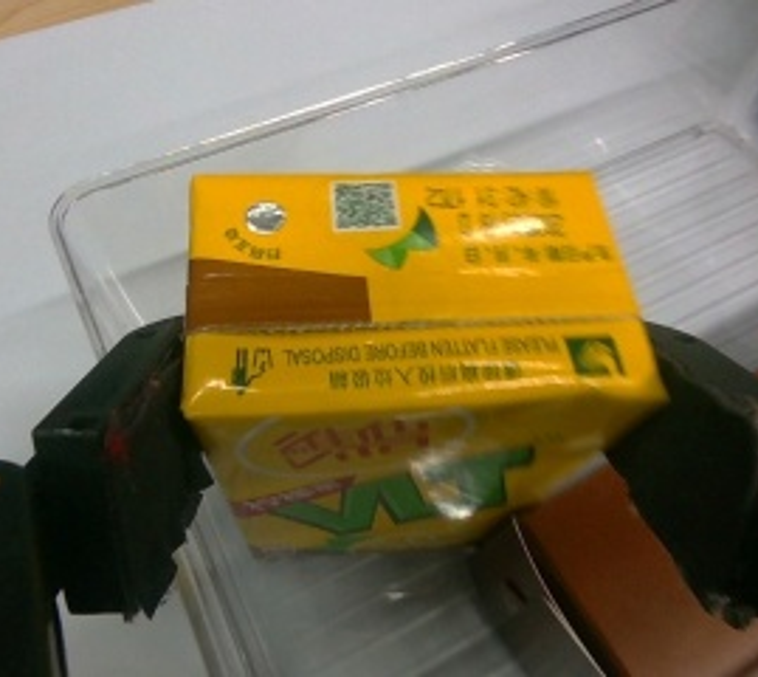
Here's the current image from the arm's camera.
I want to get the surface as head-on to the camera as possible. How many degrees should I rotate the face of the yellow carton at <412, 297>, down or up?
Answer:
turn it down by 29°
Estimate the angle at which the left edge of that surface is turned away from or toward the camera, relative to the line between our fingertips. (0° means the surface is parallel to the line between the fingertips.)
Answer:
toward by 1°
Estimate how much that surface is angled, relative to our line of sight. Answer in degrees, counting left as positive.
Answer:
-7
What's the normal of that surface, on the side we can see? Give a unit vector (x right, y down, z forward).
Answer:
x=0.07, y=-0.42, z=-0.90
